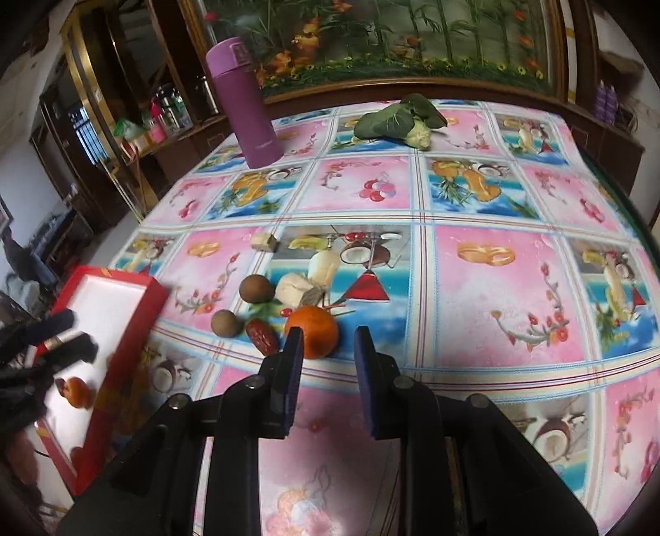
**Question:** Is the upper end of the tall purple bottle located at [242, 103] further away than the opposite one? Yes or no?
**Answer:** no

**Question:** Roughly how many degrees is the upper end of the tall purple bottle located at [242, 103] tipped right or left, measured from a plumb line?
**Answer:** left by 1°

